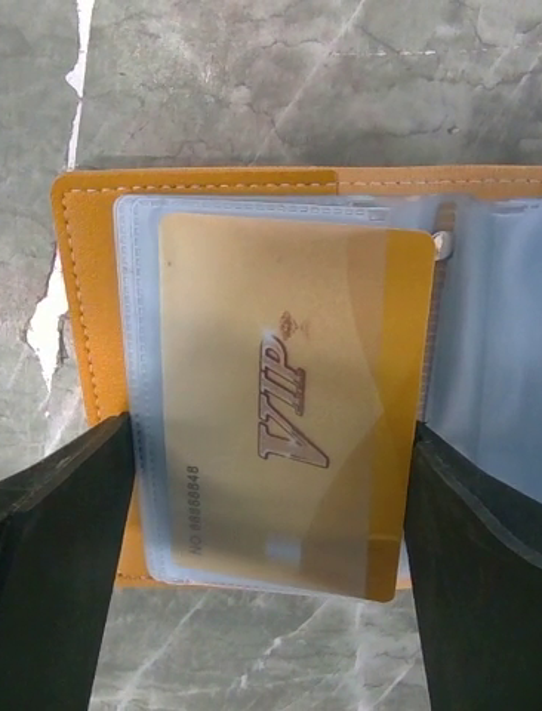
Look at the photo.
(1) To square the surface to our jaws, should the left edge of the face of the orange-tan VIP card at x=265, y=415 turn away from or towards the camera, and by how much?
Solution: Turn it towards the camera by 8 degrees
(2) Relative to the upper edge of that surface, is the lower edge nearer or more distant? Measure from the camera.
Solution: More distant
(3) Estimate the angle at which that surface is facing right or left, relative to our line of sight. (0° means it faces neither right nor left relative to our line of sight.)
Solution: Left by 11 degrees
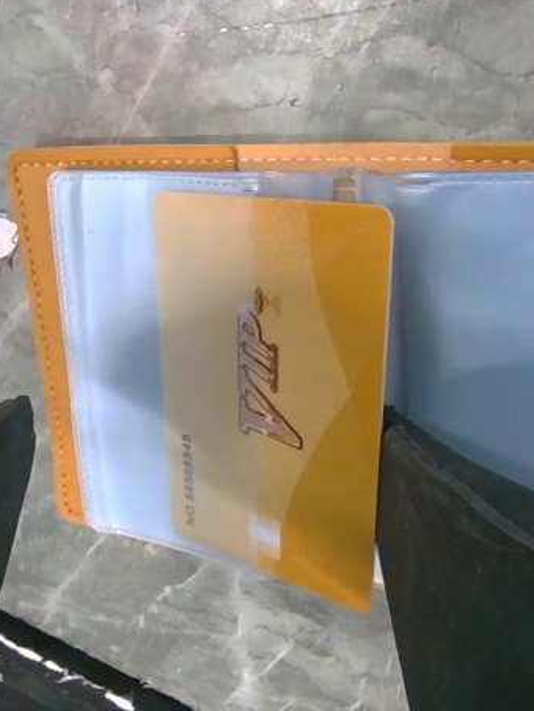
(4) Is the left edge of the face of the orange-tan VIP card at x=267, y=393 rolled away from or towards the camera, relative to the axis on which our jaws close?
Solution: Away
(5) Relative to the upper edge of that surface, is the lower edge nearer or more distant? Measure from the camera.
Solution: More distant
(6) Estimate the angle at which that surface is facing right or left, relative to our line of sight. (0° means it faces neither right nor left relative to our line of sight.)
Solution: Left by 30 degrees
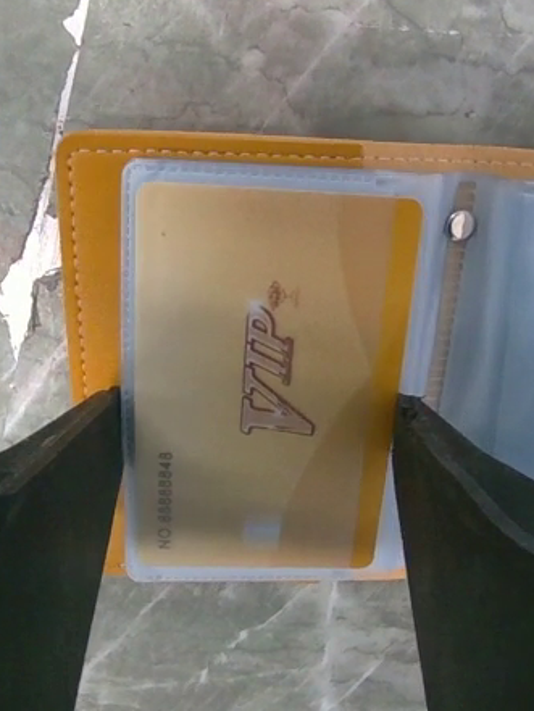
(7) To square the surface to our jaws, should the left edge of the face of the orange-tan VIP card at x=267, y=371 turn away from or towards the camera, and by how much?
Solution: Turn it away from the camera by 4 degrees
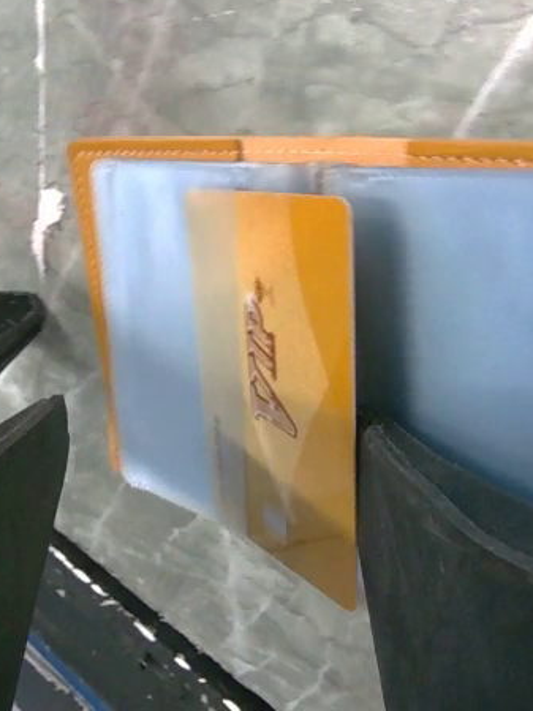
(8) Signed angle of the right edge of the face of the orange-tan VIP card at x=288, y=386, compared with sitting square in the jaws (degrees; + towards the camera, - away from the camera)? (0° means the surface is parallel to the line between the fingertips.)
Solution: 49
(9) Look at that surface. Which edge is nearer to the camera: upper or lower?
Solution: Upper
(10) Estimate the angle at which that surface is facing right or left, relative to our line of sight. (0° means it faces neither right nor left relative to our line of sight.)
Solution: Left by 48 degrees
